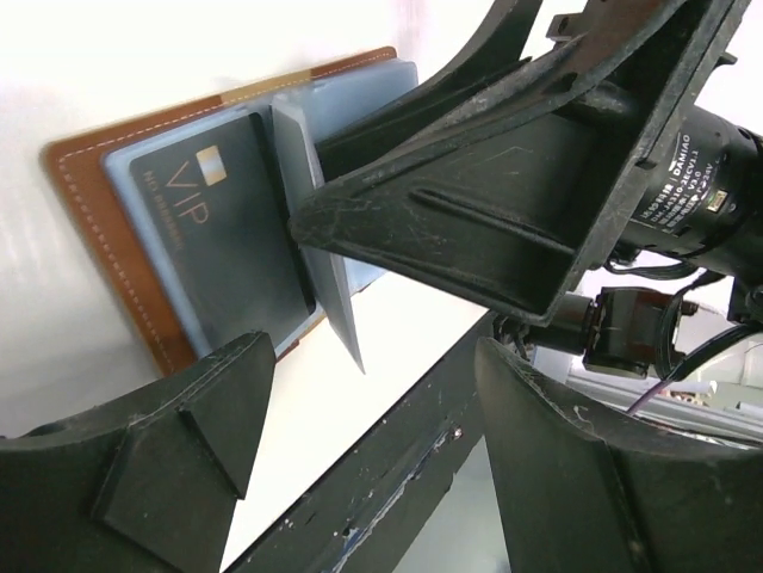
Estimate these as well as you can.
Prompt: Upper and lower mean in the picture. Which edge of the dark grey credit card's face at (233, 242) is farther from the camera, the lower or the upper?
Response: The lower edge.

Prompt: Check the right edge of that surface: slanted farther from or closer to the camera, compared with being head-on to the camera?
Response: Farther from the camera.

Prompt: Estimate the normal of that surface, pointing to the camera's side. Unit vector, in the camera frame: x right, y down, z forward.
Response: [0.80, 0.18, -0.57]

